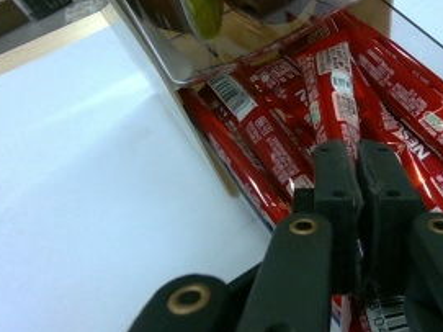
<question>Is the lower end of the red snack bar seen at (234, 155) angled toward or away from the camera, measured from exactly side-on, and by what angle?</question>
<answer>Toward by 32°</answer>
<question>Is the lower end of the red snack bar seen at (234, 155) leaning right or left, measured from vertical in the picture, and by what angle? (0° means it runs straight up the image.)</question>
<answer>Right by 38°</answer>
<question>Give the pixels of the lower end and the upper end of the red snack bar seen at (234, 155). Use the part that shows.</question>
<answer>(283, 218) and (182, 89)</answer>
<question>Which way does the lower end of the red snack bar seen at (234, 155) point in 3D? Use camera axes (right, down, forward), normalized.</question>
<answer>(0.51, 0.70, -0.51)</answer>
